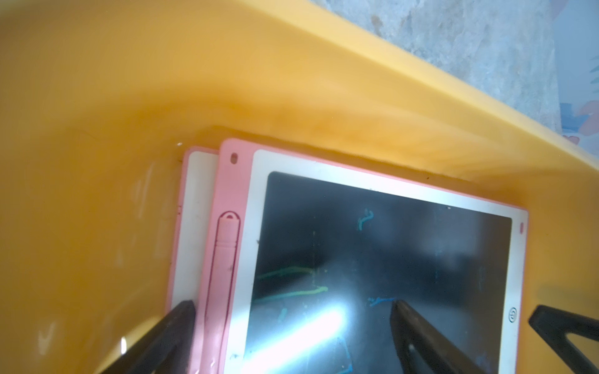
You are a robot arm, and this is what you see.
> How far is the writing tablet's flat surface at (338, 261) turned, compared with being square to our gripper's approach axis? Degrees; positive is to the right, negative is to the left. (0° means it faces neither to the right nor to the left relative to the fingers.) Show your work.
Normal (right, down, forward): (0.34, 0.02, -0.94)
Fingers: (-0.02, -0.44, 0.90)
Result: 21
